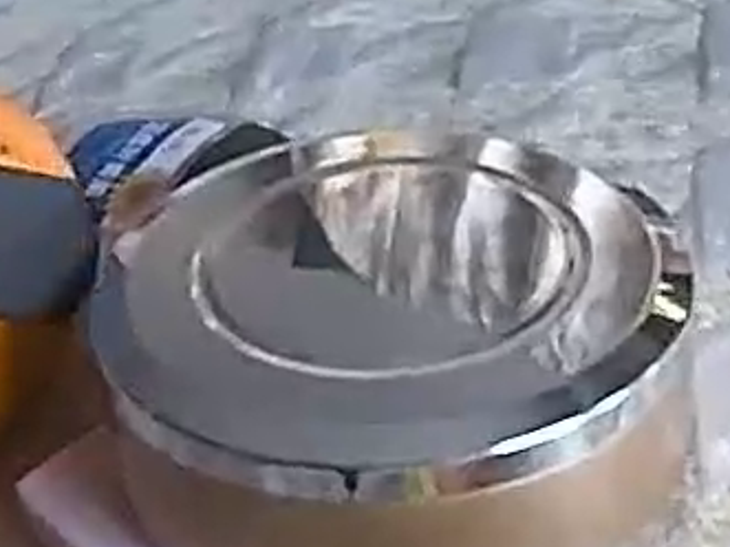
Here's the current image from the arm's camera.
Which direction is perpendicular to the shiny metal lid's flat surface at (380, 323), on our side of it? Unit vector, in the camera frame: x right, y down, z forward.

x=-0.11, y=-0.78, z=-0.62

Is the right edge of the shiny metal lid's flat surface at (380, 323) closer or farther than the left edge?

Closer.

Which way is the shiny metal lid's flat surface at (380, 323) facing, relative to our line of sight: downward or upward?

Upward.

